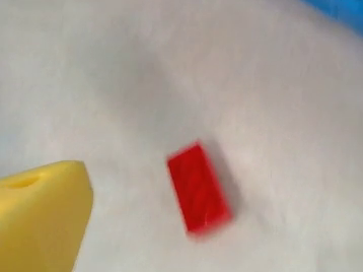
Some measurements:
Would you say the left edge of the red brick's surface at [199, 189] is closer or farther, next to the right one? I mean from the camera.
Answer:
Farther.
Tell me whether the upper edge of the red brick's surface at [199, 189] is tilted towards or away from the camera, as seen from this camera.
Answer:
Away from the camera.
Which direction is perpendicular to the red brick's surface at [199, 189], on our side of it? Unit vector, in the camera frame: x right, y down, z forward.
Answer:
[-0.36, -0.41, -0.84]
